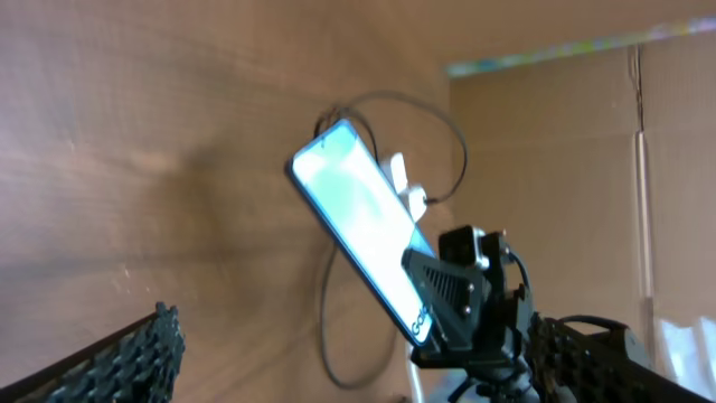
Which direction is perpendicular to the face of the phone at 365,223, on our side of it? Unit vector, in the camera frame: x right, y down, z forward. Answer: [0.63, -0.32, -0.71]
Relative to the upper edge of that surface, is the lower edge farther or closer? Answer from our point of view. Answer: Closer.
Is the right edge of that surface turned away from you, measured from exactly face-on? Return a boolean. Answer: True
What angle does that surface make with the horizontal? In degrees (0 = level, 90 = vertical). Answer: 25 degrees.
